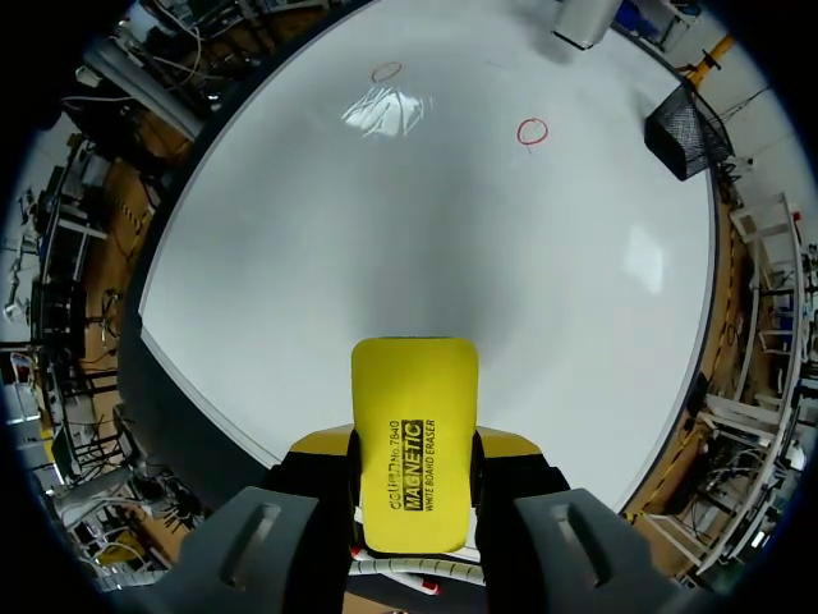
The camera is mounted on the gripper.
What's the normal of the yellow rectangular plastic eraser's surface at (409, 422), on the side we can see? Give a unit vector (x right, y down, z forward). (-0.02, -0.18, -0.98)
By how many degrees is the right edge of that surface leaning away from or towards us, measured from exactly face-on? 1 deg towards us
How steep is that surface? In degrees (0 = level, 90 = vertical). 8 deg
